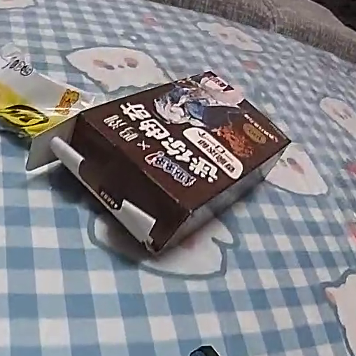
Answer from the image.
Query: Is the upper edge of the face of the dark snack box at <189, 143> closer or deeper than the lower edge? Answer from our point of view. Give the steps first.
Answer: Normal (right, down, forward): [0.39, -0.68, -0.62]
Result: Deeper.
